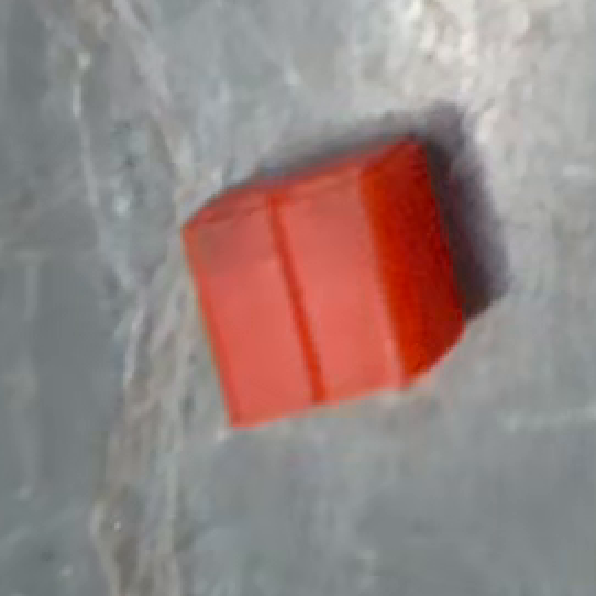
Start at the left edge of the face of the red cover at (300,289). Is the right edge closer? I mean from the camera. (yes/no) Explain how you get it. Normal (right, down, forward): (-0.43, 0.37, -0.82)
Result: yes
